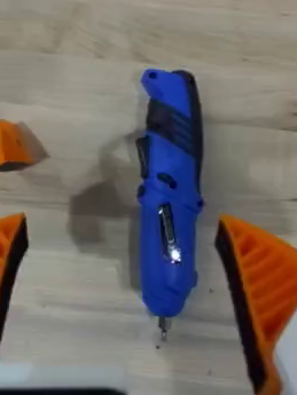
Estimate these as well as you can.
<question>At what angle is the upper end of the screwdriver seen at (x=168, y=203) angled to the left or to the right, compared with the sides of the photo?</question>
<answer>to the right by 3°</answer>
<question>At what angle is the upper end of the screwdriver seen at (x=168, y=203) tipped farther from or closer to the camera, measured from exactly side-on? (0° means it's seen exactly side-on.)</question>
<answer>closer to the camera by 4°</answer>
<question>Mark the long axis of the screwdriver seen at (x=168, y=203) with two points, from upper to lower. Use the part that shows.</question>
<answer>(x=175, y=69) and (x=161, y=337)</answer>
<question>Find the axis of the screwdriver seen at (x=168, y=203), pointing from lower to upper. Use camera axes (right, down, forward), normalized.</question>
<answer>(0.05, -1.00, -0.05)</answer>
